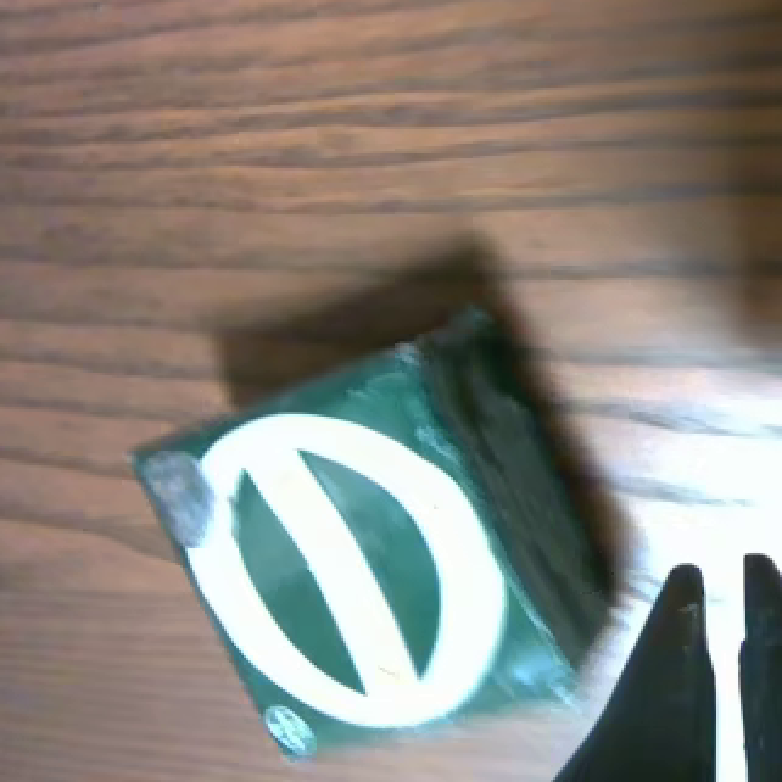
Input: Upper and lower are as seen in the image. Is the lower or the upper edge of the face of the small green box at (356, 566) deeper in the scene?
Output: the lower edge
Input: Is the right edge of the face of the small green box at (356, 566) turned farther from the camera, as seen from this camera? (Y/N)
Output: N
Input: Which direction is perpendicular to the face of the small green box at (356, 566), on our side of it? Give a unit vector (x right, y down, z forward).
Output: (-0.51, 0.31, -0.80)
